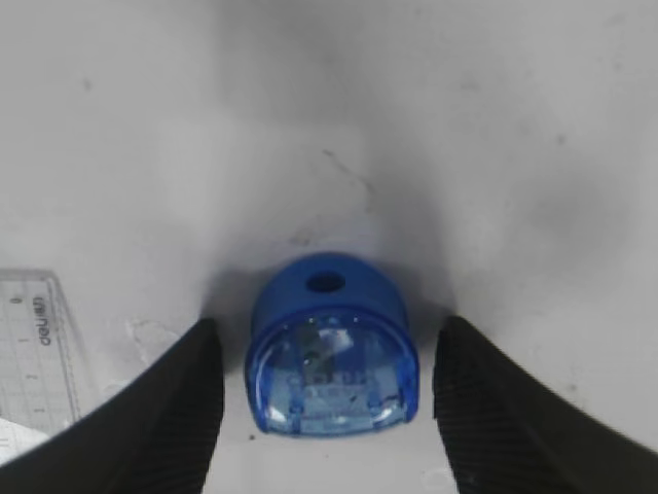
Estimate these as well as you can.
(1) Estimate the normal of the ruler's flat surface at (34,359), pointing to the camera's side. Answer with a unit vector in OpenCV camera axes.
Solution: x=0.08, y=0.50, z=-0.87
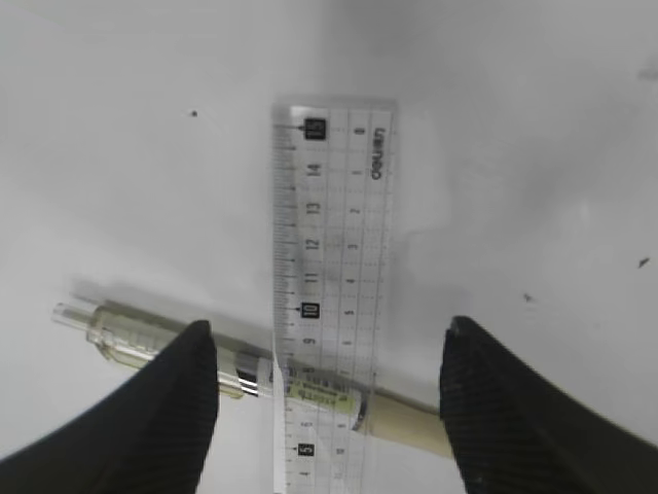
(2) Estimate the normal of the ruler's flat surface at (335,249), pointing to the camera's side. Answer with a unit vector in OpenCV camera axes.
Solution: x=-0.07, y=0.54, z=-0.84
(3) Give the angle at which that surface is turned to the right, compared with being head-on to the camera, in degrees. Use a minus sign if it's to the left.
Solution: -4
